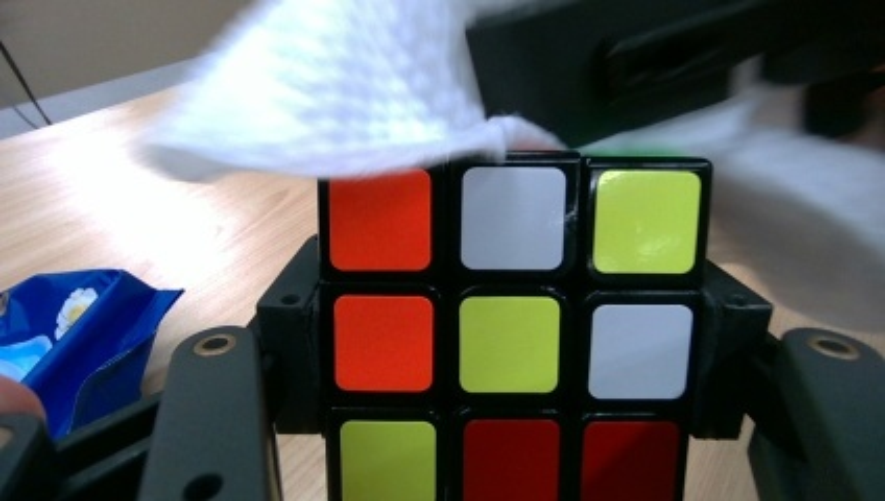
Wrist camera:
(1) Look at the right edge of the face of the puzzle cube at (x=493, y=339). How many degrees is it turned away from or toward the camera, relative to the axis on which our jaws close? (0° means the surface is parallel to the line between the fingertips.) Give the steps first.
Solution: Normal (right, down, forward): x=-0.02, y=0.13, z=-0.99
Line between the fingertips: x=1.00, y=0.00, z=0.00
Result: Toward by 1°.
